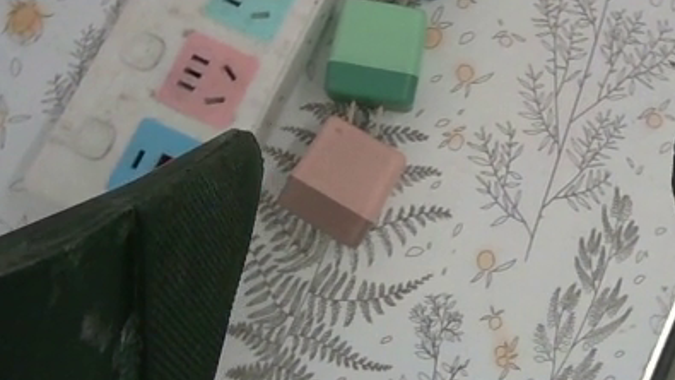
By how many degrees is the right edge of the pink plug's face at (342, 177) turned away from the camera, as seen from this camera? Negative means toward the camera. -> -3
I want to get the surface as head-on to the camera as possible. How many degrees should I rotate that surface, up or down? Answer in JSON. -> {"turn": "down", "degrees": 5}
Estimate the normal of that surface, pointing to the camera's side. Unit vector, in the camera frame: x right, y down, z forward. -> [-0.06, -0.08, -1.00]
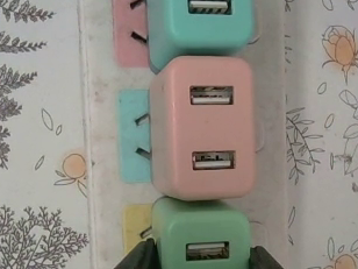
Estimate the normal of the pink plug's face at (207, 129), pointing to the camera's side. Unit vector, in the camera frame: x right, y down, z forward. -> [0.17, -0.06, -0.98]
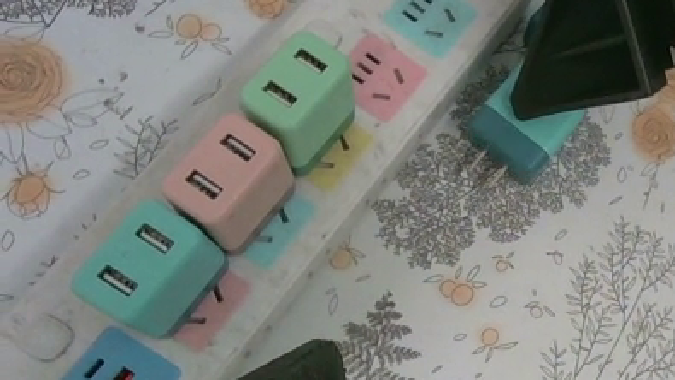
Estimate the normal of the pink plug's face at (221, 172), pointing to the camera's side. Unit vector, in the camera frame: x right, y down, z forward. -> [-0.06, -0.34, -0.94]
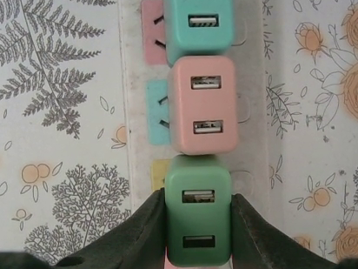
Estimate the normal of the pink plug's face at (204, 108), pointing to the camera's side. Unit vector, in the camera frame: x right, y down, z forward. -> [0.06, 0.01, -1.00]
